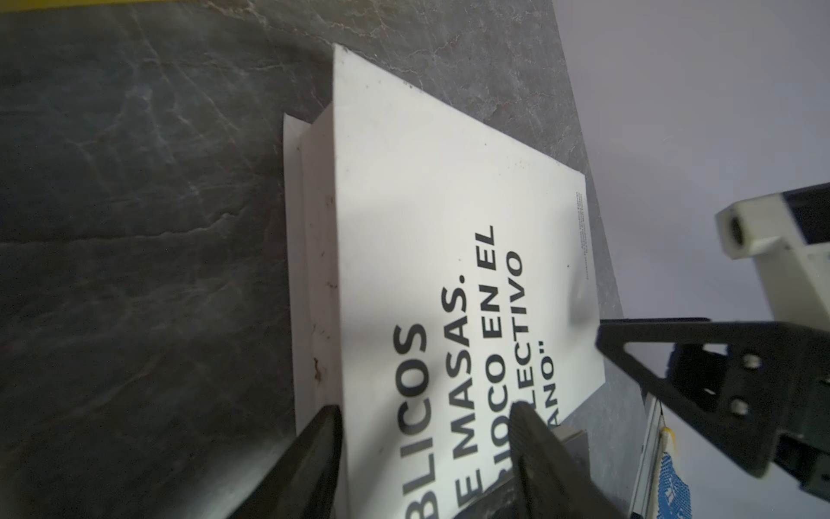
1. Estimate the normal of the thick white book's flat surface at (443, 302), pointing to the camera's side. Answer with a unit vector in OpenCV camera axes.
(0.65, -0.09, -0.75)
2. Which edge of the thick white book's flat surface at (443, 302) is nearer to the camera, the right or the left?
left
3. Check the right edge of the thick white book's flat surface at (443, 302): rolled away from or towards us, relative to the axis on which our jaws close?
away
